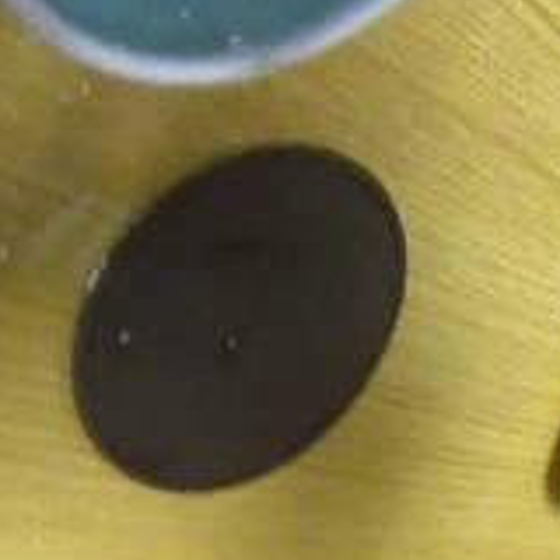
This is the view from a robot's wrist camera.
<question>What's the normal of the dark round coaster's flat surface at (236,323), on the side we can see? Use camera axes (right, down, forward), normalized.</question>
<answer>[0.56, 0.35, -0.75]</answer>
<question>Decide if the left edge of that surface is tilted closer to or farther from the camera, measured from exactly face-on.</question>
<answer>Closer to the camera.</answer>
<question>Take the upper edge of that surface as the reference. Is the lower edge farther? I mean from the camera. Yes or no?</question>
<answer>Yes.</answer>
